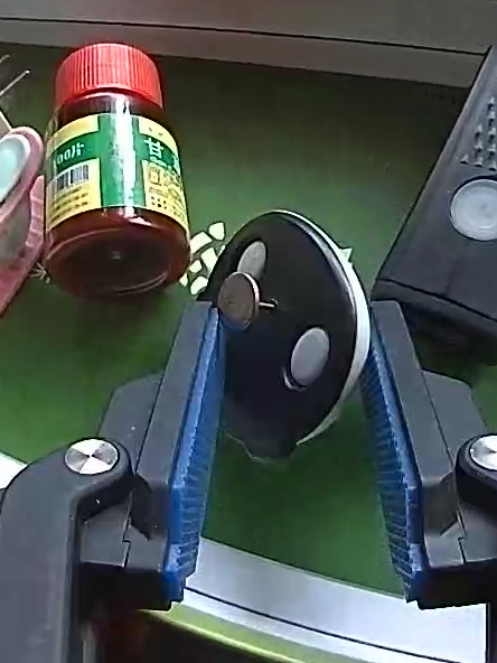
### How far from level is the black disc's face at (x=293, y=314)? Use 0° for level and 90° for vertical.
22 degrees

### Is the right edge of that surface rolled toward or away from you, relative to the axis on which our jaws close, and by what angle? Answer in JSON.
{"direction": "toward", "degrees": 32}

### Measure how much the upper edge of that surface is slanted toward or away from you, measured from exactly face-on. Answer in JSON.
{"direction": "away", "degrees": 16}

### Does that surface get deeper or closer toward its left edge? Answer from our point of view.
deeper

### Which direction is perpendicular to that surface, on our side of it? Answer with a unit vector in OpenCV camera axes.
x=-0.57, y=-0.21, z=-0.80

